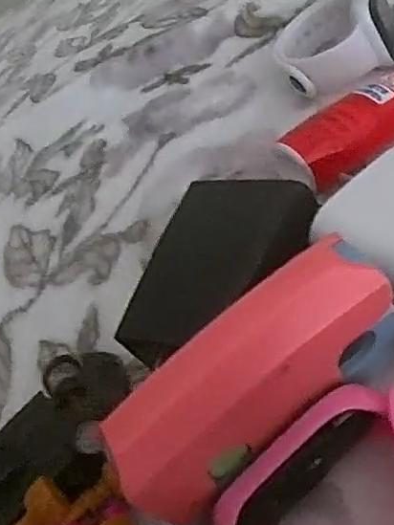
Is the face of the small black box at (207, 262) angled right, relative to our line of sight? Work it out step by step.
Normal (right, down, forward): x=-0.50, y=-0.55, z=-0.67
Result: nope
